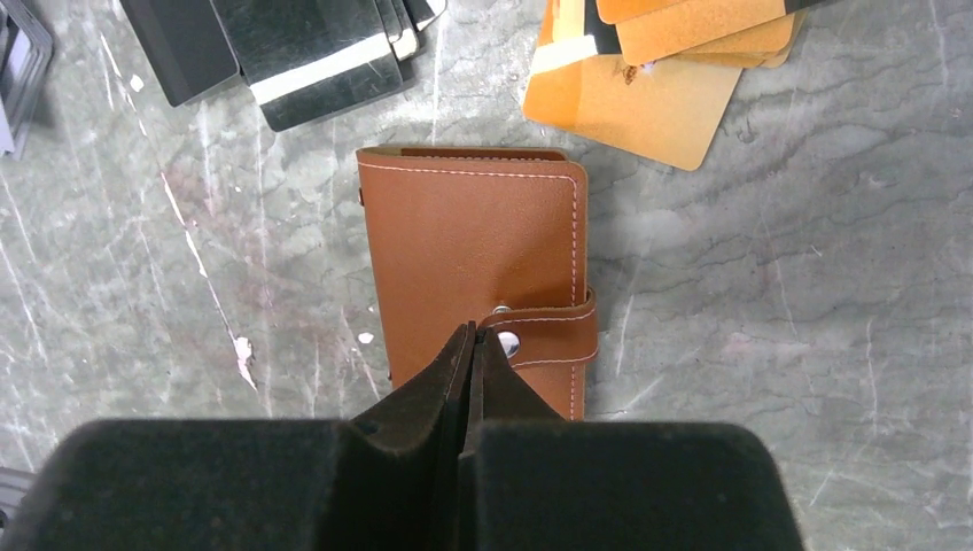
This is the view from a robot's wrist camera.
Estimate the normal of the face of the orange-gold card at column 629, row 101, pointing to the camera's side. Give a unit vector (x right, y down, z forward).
x=-0.39, y=0.39, z=-0.83

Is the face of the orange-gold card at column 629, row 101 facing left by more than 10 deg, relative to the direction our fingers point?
yes

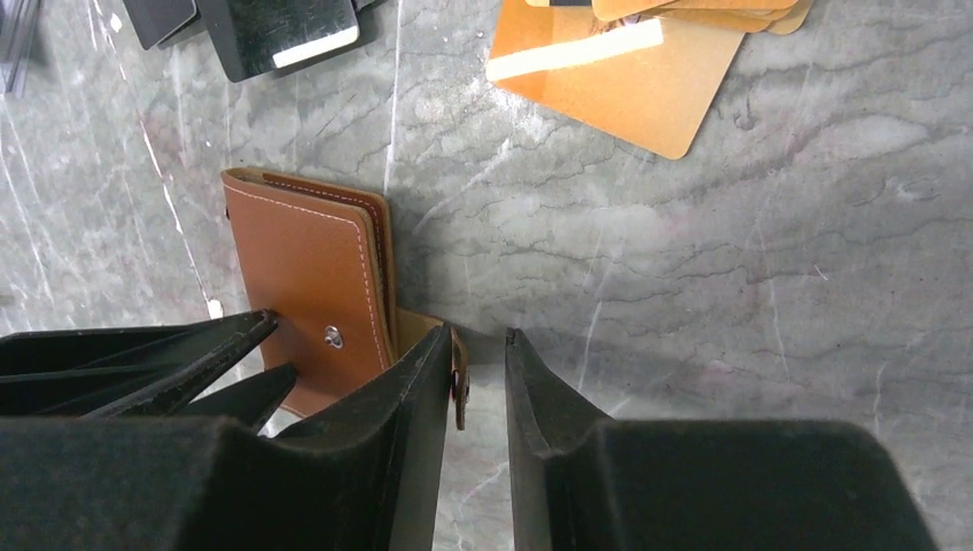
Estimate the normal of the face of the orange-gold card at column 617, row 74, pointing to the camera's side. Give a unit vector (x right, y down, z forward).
x=-0.49, y=0.36, z=-0.79

